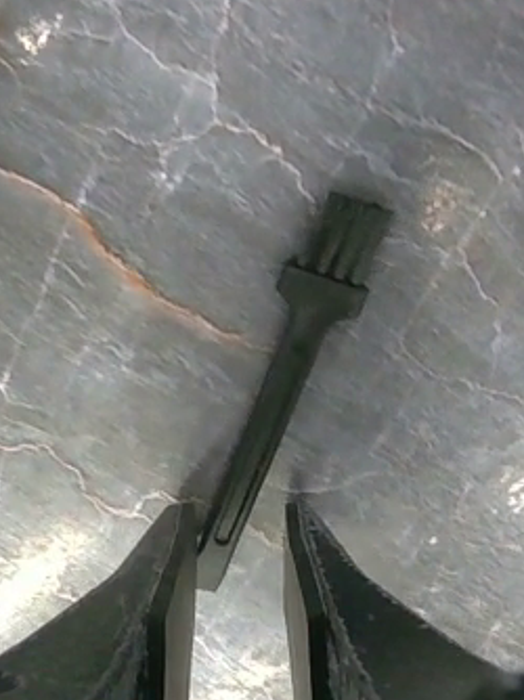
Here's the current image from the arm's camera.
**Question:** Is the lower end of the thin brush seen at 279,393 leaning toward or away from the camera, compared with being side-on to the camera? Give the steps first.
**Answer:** Ends: lower 199,584; upper 360,198
Axis, upper to lower (right, down, forward): [-0.33, 0.84, 0.42]
Result: Away.

